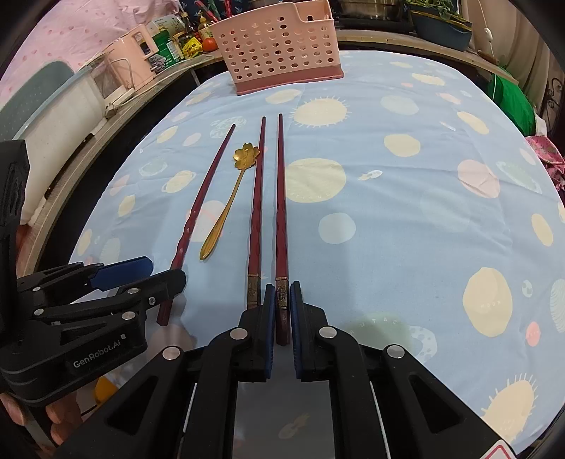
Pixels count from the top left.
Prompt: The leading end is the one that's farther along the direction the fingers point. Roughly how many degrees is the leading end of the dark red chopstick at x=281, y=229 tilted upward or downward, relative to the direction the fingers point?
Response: Upward by 44°

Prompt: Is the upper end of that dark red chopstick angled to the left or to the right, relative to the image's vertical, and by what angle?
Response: To the left by 1°

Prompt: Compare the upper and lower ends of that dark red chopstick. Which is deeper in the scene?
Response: The upper end

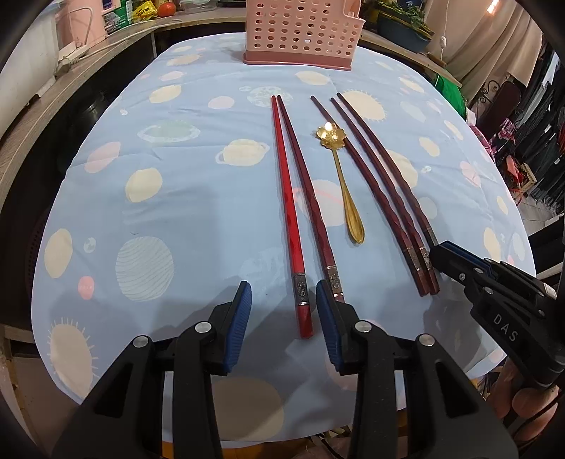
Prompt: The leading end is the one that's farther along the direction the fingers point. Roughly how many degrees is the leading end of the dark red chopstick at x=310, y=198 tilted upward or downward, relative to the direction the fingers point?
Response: Upward by 50°

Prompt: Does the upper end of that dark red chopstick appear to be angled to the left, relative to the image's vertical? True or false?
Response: True

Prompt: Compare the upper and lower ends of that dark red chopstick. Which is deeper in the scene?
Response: The upper end

